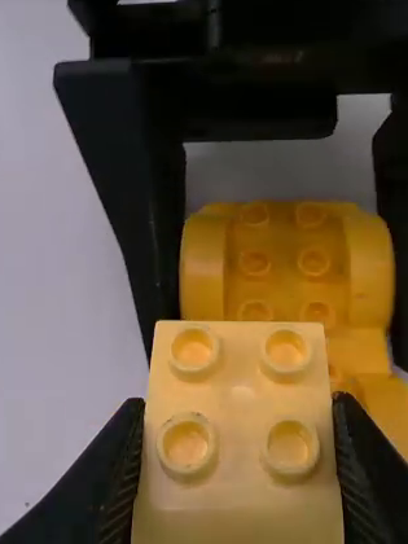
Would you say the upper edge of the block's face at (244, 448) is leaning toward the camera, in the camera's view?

No

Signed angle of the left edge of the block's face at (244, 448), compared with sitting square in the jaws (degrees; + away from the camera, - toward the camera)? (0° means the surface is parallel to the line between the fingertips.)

-1

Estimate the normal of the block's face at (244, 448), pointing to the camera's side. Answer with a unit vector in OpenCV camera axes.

x=-0.04, y=-0.56, z=-0.83

